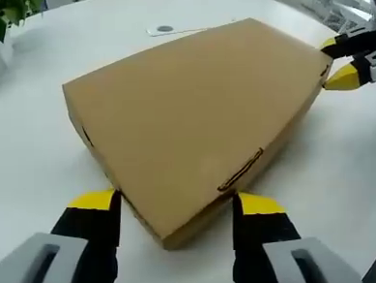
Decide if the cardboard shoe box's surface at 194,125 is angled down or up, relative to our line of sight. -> up
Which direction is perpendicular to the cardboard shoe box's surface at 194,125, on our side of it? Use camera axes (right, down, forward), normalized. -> x=0.06, y=-0.58, z=-0.81
